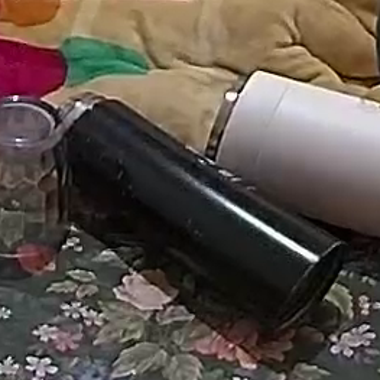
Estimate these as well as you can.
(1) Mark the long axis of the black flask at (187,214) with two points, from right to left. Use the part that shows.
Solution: (322,299) and (55,123)
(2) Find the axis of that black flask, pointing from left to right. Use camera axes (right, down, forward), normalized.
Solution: (0.74, 0.51, -0.44)
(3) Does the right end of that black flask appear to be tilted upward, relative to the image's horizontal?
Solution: Nope
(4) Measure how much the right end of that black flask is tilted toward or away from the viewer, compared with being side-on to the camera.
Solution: 26° toward
